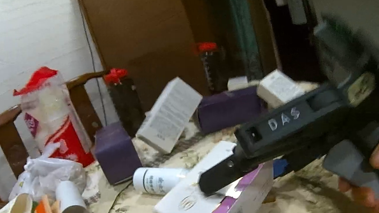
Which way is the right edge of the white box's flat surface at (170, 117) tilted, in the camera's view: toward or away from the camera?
away from the camera
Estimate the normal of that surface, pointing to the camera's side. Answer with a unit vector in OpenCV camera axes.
(0.42, -0.13, -0.90)
